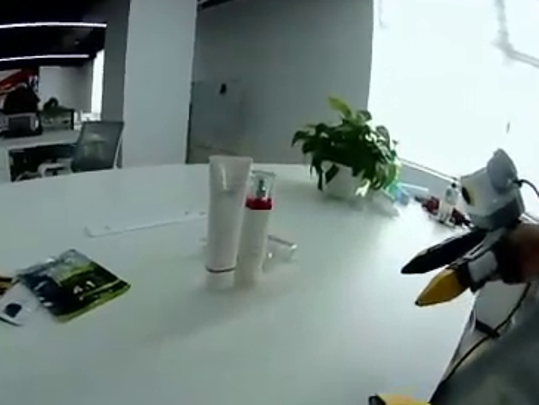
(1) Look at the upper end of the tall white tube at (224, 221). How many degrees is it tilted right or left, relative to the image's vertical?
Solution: right by 5°
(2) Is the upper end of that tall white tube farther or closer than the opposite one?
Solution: closer
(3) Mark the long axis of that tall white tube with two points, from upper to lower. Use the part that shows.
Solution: (230, 155) and (217, 287)
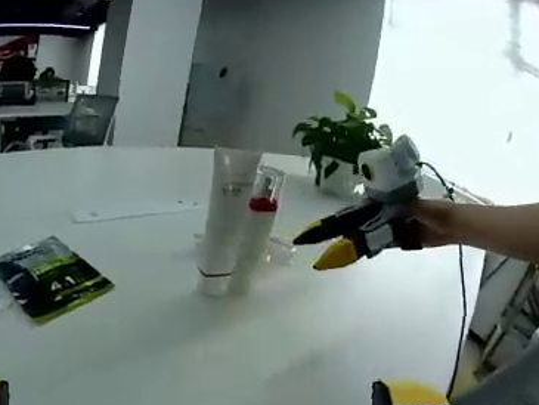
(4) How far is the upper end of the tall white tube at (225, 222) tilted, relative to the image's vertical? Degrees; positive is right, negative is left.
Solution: 12
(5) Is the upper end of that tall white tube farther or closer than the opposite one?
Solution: closer
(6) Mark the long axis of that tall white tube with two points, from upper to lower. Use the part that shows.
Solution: (240, 148) and (208, 295)
